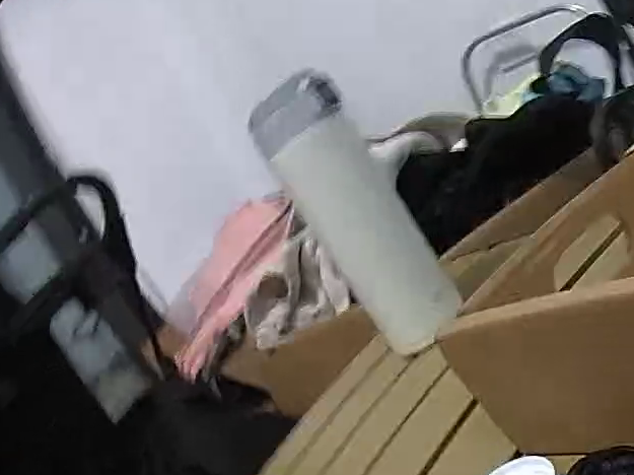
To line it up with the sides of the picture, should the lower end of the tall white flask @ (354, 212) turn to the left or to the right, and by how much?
Turn it 32 degrees left.
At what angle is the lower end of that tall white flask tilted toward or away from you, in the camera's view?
5 degrees away.
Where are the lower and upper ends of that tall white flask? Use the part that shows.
(436, 341) and (278, 85)
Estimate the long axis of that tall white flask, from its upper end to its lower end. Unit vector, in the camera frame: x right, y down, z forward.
x=0.57, y=0.82, z=0.08
